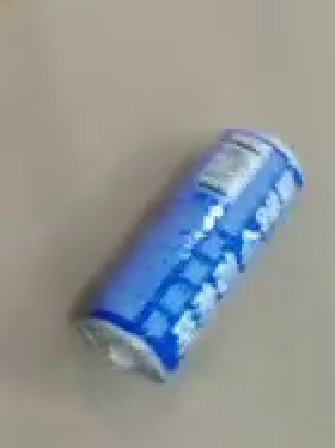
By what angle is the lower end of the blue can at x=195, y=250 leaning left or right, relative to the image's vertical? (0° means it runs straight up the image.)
35 deg left.
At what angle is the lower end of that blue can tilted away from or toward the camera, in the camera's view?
23 deg toward the camera.
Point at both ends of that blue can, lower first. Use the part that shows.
x=116, y=363 and x=275, y=138
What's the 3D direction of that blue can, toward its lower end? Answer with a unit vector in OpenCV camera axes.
x=-0.54, y=0.74, z=-0.39
